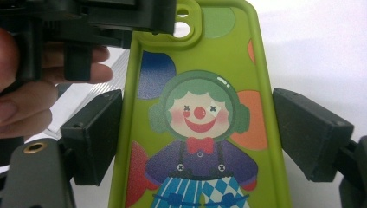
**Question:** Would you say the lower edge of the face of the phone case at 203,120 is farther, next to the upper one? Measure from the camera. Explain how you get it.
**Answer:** Normal (right, down, forward): (-0.02, -0.38, -0.93)
Result: no

